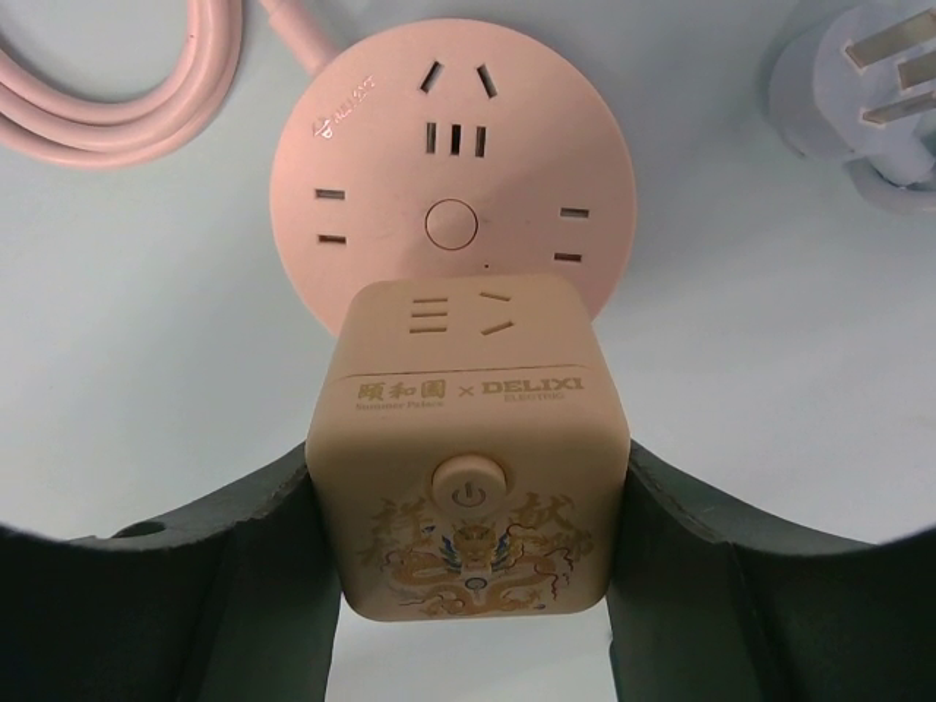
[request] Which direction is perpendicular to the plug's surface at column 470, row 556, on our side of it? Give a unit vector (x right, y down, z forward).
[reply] (0.04, 0.45, -0.89)
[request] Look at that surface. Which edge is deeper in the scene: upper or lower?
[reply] The lower edge
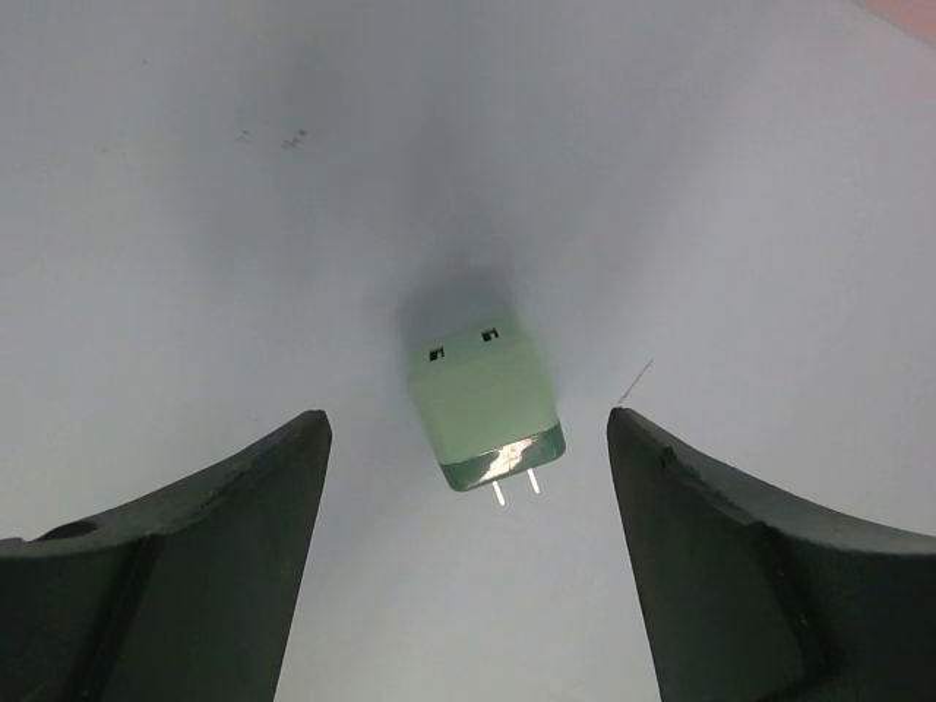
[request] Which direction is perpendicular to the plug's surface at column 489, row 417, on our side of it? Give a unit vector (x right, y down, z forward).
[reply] (0.06, 0.17, -0.98)
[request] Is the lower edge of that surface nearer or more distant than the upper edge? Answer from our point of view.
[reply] More distant
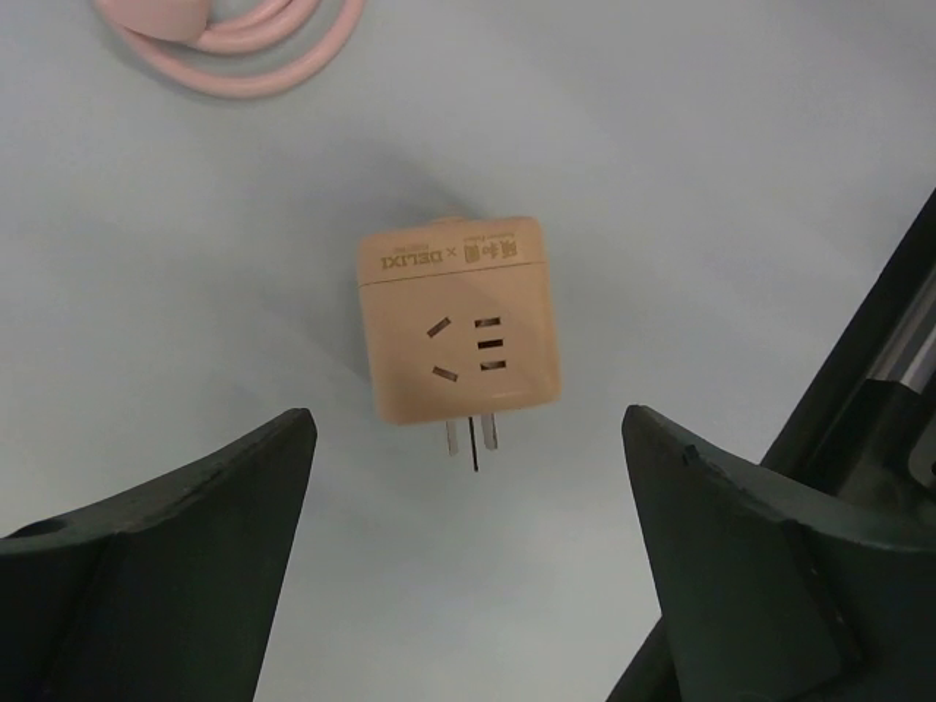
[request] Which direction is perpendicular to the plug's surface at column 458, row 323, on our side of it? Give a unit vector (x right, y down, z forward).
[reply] (0.04, 0.06, -1.00)
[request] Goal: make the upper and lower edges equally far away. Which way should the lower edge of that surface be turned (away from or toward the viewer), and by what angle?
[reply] Turn it toward the viewer by 1 degree
